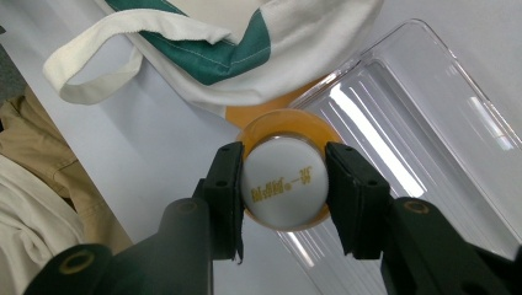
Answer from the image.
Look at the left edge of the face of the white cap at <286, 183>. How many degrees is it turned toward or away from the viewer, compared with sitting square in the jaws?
away by 1 deg
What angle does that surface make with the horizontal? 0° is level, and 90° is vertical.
7 deg
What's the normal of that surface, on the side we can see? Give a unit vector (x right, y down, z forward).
(-0.01, 0.06, -1.00)
